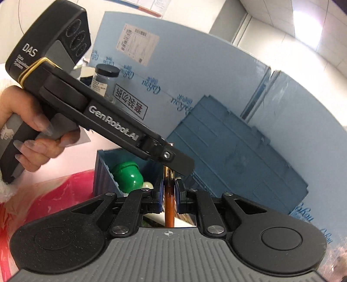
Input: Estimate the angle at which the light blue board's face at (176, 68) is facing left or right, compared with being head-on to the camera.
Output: left by 33°
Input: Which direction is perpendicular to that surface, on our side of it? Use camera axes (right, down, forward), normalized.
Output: x=-0.56, y=0.27, z=-0.78
